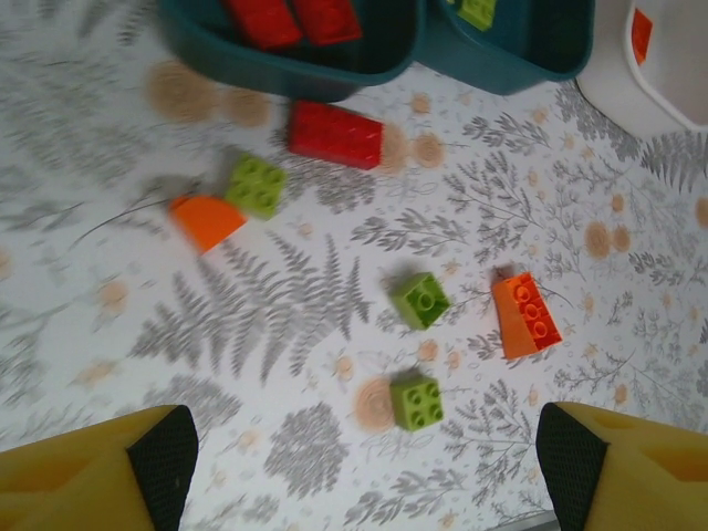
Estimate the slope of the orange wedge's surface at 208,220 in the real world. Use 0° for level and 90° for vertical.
1°.
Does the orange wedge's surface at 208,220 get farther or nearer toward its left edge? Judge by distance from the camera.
Nearer.
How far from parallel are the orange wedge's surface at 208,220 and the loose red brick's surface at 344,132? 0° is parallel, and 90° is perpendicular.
6°.
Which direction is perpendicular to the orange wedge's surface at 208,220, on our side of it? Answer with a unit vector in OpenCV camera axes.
[0.45, -0.06, -0.89]
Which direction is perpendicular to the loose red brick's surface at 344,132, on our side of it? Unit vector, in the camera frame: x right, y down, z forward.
[0.43, 0.04, -0.90]
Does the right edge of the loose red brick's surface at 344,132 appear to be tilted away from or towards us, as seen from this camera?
Away from us.
